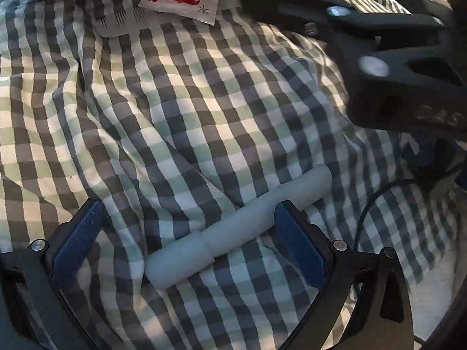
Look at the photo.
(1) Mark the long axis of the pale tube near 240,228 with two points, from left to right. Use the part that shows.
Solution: 145,273 and 327,167
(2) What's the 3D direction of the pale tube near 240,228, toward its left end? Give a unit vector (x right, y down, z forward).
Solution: (-0.85, 0.46, -0.27)
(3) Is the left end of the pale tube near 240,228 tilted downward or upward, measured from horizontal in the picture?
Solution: Down.
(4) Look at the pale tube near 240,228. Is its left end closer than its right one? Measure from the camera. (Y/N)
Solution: Y
